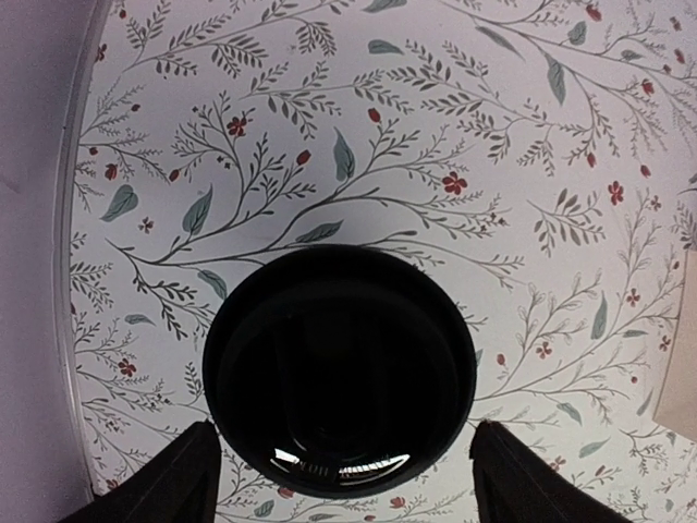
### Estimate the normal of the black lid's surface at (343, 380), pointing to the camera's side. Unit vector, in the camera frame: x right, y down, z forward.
x=0.02, y=0.11, z=-0.99

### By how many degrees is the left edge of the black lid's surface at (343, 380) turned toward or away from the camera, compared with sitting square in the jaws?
1° toward

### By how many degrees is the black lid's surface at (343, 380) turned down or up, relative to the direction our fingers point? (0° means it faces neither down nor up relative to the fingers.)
20° up

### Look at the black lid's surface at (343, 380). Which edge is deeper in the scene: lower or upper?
lower

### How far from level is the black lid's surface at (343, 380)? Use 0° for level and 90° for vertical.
3°

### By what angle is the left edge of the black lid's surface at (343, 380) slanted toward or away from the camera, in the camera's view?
1° toward

